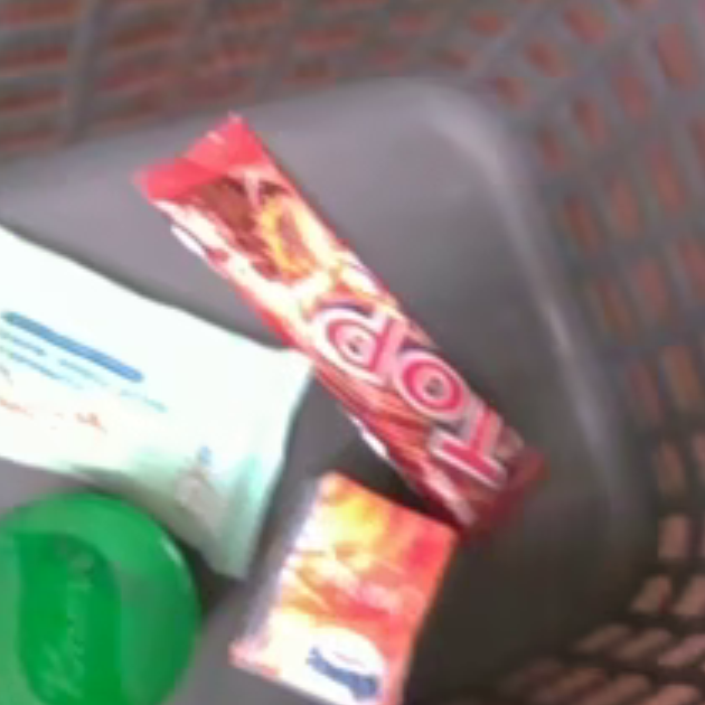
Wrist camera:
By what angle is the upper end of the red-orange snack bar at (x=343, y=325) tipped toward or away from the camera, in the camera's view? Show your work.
Ends: upper (x=177, y=142); lower (x=504, y=504)
Axis, lower to upper (right, down, forward): (-0.67, -0.74, -0.02)
Result: 0 degrees
